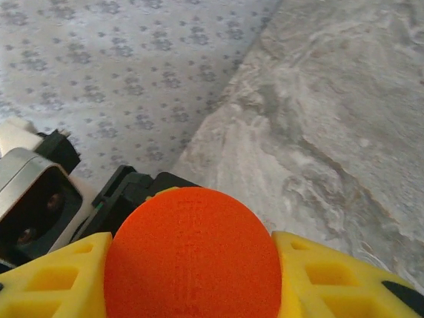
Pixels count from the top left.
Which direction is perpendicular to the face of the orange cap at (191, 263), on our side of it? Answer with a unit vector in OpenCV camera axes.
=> (0.05, -0.36, -0.93)
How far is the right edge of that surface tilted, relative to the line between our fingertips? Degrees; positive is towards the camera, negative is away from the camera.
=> 1
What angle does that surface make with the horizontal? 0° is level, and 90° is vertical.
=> 53 deg
